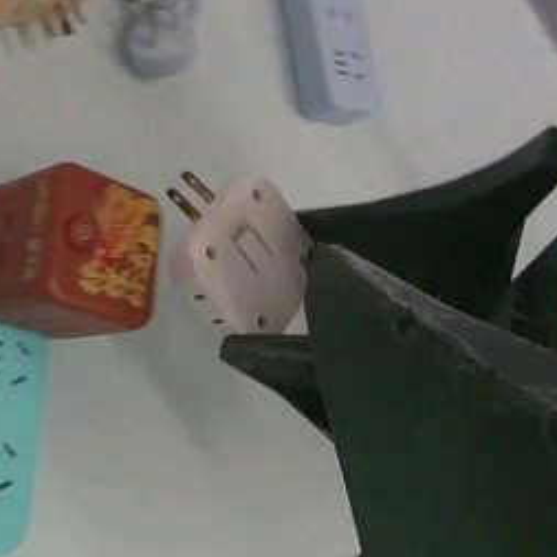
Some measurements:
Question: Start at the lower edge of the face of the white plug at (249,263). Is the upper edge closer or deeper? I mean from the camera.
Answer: deeper

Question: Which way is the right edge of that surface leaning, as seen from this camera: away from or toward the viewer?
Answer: away

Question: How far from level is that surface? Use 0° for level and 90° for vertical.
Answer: 5 deg

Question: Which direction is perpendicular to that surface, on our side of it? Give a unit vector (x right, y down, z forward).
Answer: x=0.70, y=-0.19, z=-0.69

